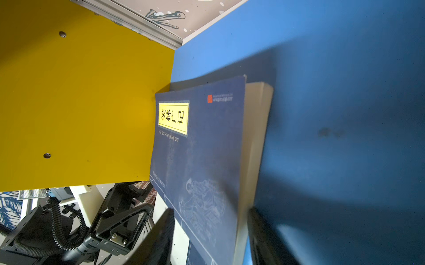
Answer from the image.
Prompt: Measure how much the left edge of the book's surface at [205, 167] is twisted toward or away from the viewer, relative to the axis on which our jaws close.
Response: Away from the viewer by 54°.

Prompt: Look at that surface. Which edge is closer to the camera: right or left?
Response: The right edge.

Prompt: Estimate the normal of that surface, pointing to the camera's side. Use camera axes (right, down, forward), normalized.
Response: x=-0.80, y=-0.03, z=-0.61

